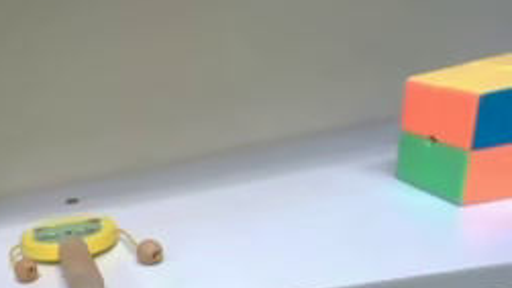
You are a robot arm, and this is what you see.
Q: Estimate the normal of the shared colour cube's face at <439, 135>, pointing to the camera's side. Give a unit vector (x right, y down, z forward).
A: (-0.92, 0.19, -0.35)
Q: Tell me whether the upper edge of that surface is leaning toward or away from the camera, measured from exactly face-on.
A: Toward the camera.
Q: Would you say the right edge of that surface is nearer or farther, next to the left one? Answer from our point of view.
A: Nearer.
